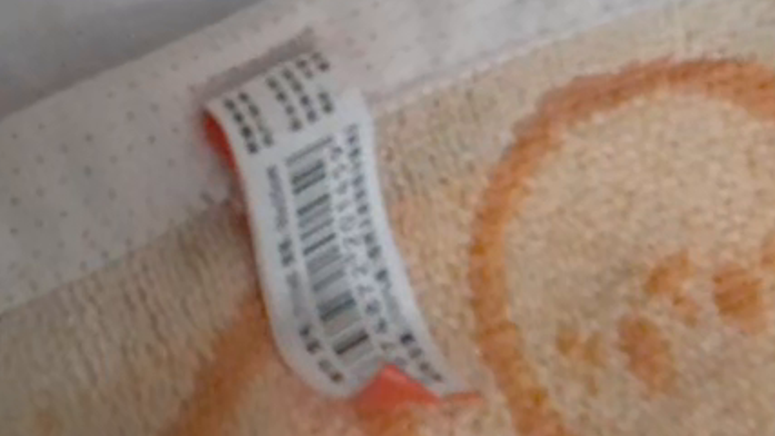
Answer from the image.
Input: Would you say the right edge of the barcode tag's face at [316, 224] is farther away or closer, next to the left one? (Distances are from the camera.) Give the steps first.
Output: Normal (right, down, forward): x=0.49, y=0.18, z=-0.85
Result: Farther away
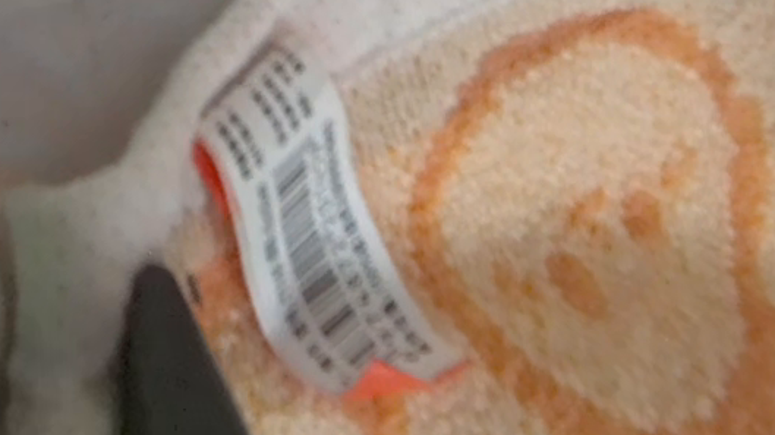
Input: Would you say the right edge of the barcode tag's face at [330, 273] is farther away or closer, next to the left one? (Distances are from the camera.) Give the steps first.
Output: Normal (right, down, forward): x=0.56, y=0.28, z=-0.78
Result: Farther away
